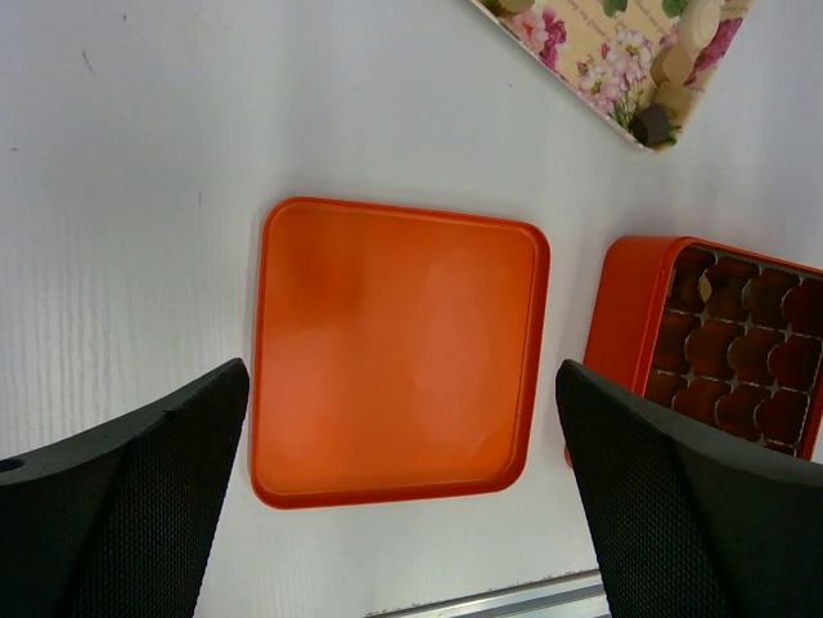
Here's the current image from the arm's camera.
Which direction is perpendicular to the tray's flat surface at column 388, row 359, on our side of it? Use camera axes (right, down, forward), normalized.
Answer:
[0.33, 0.14, -0.93]
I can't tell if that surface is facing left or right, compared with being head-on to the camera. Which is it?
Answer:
right
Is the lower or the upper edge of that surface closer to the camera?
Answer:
upper
